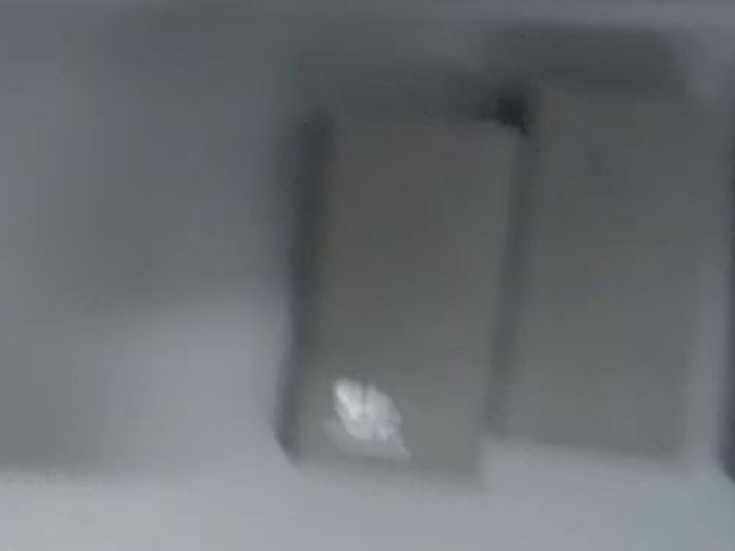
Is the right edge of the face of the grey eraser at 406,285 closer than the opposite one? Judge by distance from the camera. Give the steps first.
Normal (right, down, forward): x=0.33, y=0.15, z=-0.93
Result: No.
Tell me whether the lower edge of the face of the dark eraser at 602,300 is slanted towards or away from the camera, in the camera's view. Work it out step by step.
Normal (right, down, forward): x=0.22, y=0.12, z=-0.97
Result: Away.
